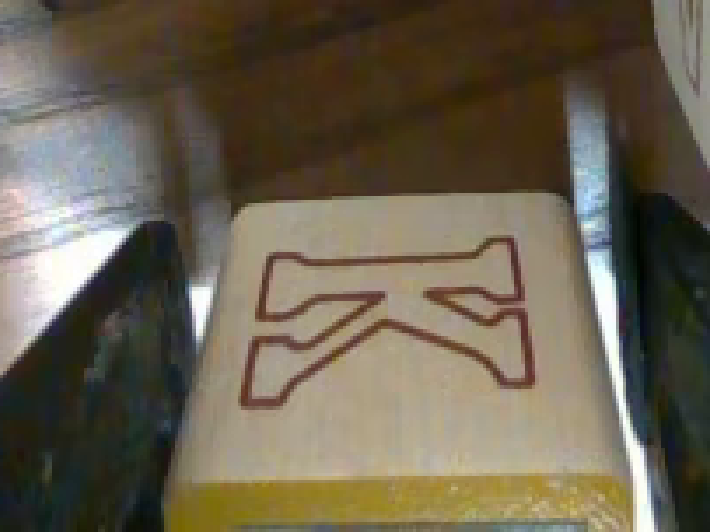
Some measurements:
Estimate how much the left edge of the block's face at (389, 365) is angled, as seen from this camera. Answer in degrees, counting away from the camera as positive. 7
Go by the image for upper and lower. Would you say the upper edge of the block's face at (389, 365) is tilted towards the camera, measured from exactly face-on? no
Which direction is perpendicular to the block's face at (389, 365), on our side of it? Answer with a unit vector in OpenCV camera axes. x=-0.10, y=-0.78, z=-0.62
